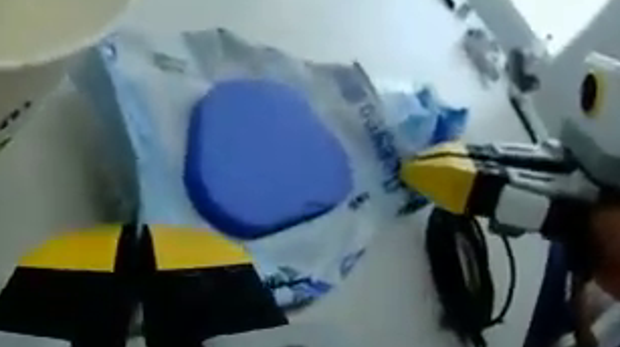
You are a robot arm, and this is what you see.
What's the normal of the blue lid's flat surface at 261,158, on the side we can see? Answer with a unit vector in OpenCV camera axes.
x=0.72, y=-0.38, z=-0.58
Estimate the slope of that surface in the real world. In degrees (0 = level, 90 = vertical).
3°.
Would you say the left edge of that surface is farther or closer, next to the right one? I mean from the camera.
Closer.
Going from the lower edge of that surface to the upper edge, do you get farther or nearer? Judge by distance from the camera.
Farther.
